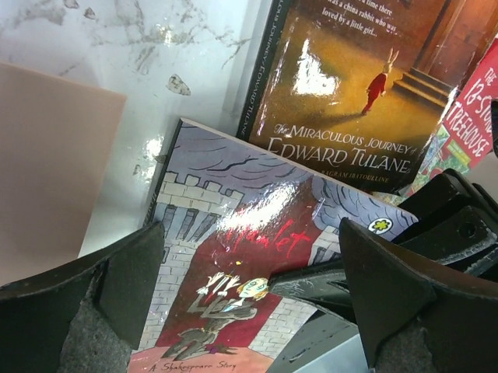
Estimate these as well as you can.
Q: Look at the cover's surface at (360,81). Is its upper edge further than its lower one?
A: nope
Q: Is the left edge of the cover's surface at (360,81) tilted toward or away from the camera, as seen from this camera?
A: toward
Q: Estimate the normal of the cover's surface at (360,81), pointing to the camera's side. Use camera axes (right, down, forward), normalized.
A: x=0.39, y=0.53, z=-0.75
